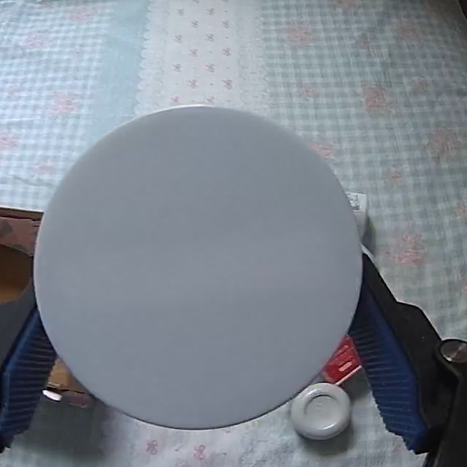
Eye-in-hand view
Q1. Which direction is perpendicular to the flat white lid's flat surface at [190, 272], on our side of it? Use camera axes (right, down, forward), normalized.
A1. [0.01, -0.03, -1.00]

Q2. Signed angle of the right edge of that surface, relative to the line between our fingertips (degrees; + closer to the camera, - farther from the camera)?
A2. 3

